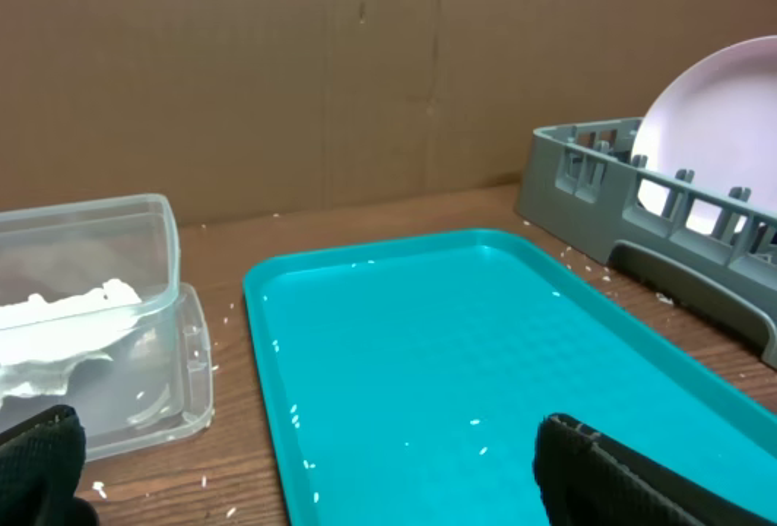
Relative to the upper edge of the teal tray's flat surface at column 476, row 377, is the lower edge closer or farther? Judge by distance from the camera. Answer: closer
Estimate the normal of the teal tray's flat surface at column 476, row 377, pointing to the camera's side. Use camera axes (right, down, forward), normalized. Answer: (0.06, -0.87, -0.49)
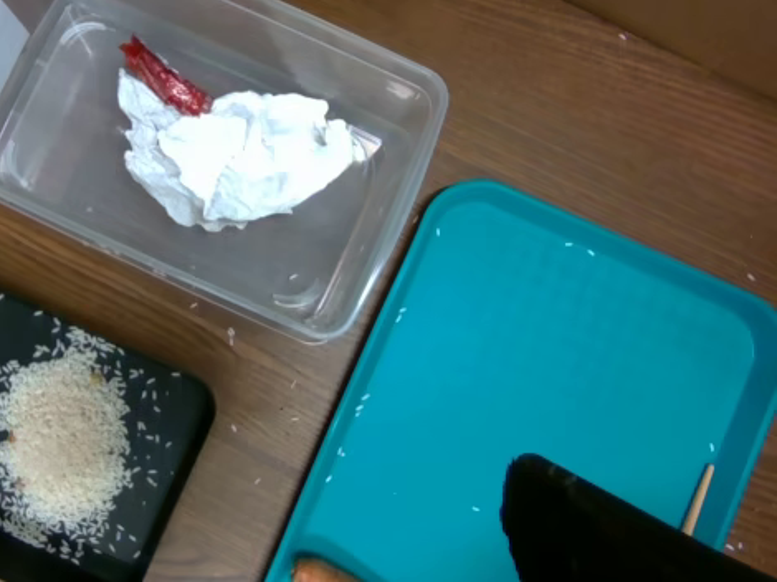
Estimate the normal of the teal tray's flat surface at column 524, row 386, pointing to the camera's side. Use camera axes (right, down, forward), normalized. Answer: (0.25, -0.06, -0.97)
